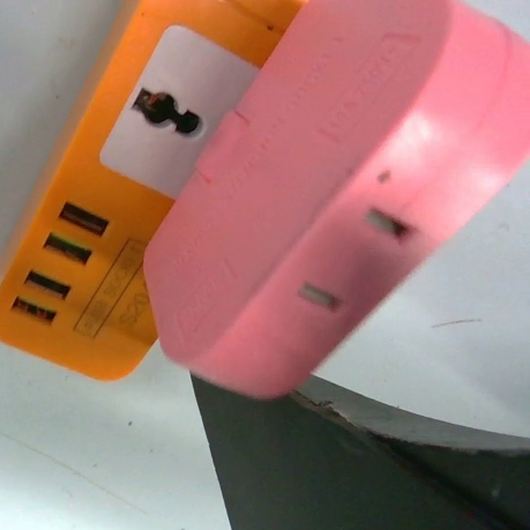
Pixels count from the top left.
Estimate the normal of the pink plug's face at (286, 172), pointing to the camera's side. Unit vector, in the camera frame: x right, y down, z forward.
x=-0.73, y=-0.42, z=-0.53
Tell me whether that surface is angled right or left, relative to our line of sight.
left
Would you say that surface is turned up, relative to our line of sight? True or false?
true
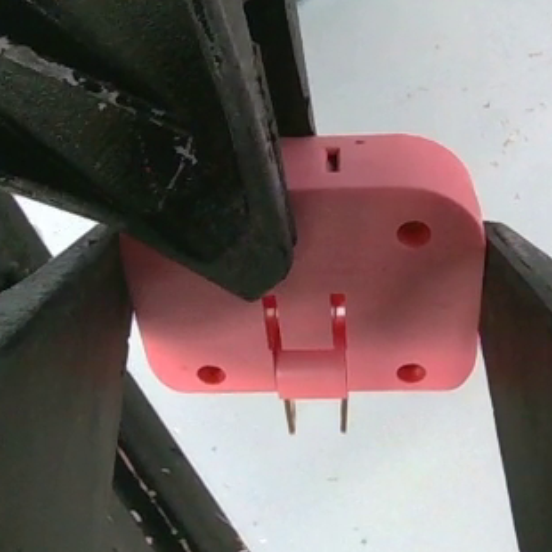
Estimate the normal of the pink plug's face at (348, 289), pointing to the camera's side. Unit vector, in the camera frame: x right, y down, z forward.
x=-0.04, y=0.65, z=-0.76
